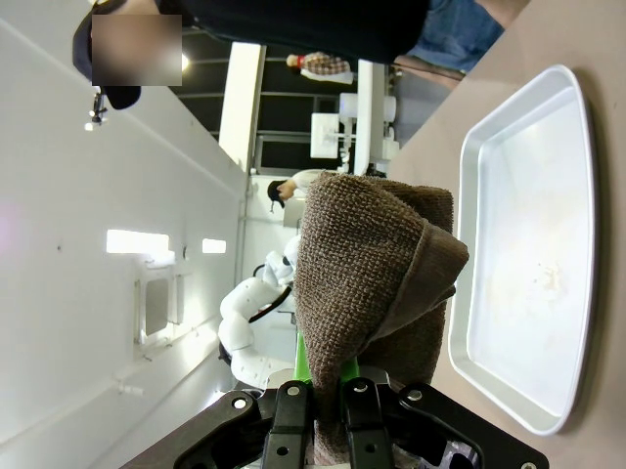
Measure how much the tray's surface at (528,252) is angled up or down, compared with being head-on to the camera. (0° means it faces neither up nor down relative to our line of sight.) 5 degrees up.
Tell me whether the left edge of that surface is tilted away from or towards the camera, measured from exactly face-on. Away from the camera.
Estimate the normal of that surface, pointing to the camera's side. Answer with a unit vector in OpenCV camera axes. x=-1.00, y=-0.06, z=0.01
